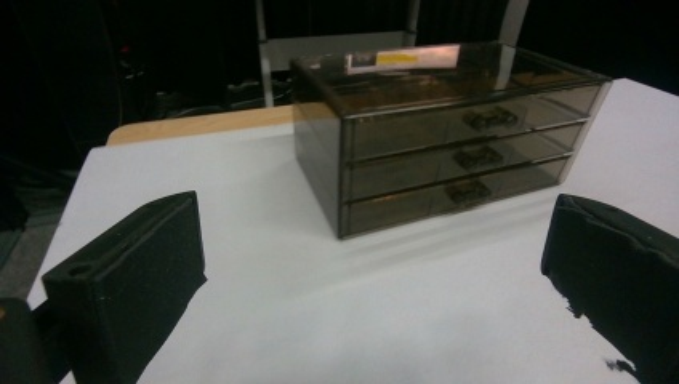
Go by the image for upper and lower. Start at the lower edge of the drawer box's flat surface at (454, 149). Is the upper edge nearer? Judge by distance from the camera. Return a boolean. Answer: true
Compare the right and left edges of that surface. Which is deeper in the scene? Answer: the right edge
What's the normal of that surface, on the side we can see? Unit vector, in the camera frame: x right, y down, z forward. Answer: x=0.32, y=0.55, z=-0.77
